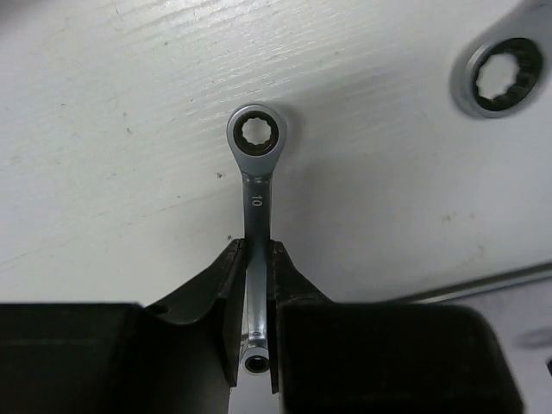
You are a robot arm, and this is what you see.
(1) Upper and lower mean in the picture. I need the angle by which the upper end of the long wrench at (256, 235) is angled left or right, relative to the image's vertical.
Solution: 0 degrees
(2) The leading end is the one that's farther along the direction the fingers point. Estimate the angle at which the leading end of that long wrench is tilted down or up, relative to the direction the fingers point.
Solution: Up by 60 degrees
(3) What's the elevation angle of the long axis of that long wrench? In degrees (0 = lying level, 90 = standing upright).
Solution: 7 degrees
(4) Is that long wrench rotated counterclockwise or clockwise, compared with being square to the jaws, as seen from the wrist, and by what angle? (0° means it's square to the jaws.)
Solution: Clockwise by 1 degree
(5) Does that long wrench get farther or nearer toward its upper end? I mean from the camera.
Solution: Nearer
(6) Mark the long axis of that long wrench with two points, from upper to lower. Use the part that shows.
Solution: (256, 103) and (256, 373)
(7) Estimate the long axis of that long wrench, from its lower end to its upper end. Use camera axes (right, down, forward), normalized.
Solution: [0.02, -0.94, -0.34]
